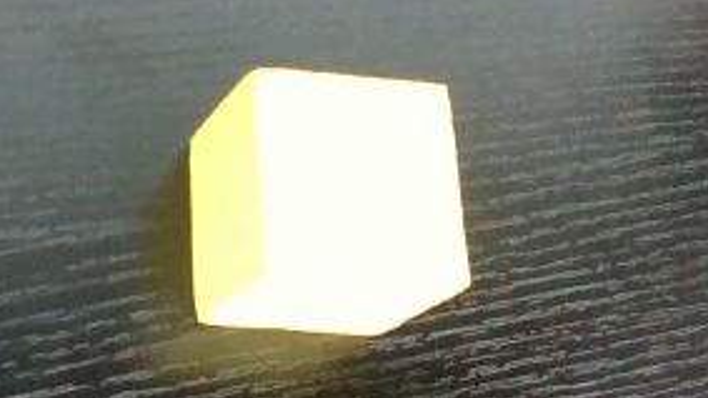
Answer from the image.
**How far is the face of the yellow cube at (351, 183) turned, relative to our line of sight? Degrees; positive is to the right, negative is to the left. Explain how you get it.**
Normal (right, down, forward): (0.37, -0.31, -0.87)
Result: 23

